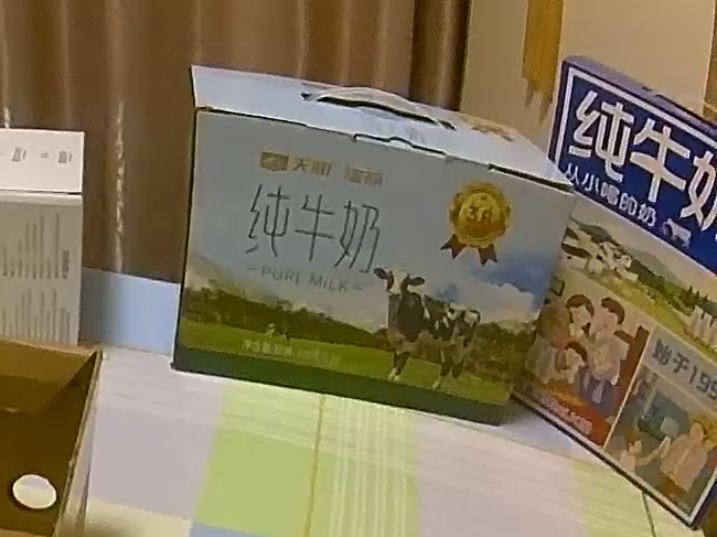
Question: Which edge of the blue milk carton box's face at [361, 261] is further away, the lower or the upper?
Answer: Lower

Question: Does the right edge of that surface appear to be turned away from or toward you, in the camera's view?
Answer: Away

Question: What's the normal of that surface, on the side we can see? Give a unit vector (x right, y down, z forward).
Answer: [0.17, 0.44, -0.88]

